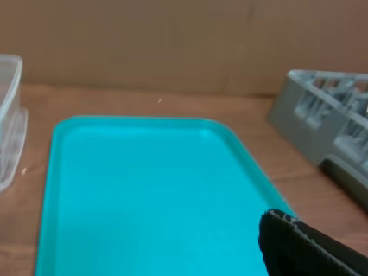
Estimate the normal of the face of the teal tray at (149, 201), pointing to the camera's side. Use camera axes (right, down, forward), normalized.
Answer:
(0.23, -0.80, -0.55)
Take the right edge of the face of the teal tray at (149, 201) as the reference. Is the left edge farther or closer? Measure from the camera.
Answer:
Closer
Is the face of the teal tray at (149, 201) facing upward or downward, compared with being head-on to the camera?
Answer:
Up
